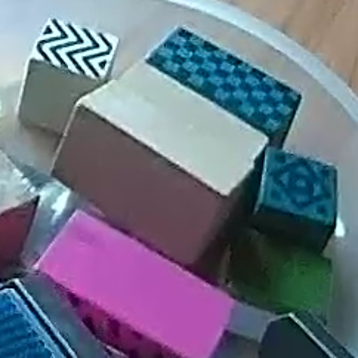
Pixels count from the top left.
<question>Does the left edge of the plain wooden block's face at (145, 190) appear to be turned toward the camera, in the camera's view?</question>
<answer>No.</answer>
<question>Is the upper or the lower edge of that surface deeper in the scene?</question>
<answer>Lower.</answer>
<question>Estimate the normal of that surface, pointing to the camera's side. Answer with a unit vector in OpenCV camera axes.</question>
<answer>(-0.38, 0.35, -0.86)</answer>
